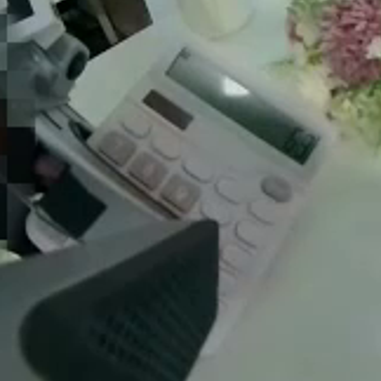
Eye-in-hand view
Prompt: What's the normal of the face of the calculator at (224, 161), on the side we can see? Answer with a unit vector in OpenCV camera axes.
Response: (-0.03, 0.16, -0.99)

